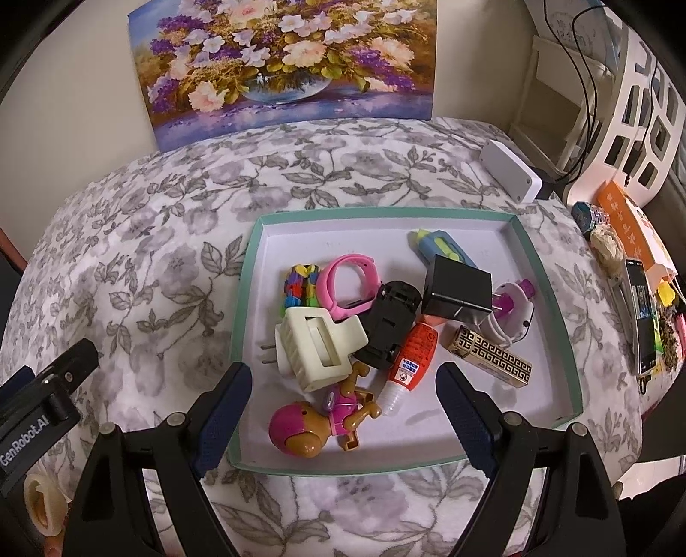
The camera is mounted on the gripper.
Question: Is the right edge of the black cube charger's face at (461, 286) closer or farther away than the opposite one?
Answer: Farther away.

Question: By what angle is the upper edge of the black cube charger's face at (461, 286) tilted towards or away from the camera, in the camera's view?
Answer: Away from the camera by 33°.

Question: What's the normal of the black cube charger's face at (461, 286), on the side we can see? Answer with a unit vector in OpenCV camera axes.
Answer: (0.07, -0.51, -0.86)

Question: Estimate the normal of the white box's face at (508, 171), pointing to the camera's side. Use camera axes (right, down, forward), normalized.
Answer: (-0.97, 0.14, -0.22)

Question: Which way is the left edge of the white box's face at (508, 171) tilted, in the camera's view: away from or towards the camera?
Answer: Away from the camera.

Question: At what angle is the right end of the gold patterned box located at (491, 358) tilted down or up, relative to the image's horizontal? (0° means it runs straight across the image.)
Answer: Down by 30°.

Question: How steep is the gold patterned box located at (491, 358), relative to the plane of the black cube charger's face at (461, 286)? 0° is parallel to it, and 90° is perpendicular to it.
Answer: 6°.

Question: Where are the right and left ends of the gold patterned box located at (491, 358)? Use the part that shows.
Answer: (529, 380) and (452, 337)

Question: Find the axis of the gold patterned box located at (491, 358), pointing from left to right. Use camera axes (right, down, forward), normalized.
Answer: (0.84, 0.45, -0.32)

